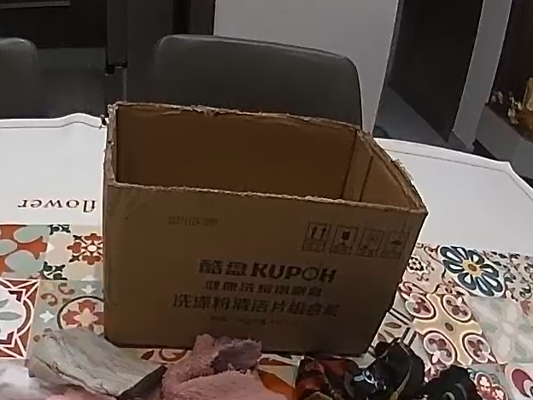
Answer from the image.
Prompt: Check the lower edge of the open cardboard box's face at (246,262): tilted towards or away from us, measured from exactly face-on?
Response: Away.

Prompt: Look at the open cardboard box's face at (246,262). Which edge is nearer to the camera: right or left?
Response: Left.

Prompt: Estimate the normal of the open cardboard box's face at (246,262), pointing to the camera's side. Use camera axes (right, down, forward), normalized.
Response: (0.17, 0.54, -0.83)

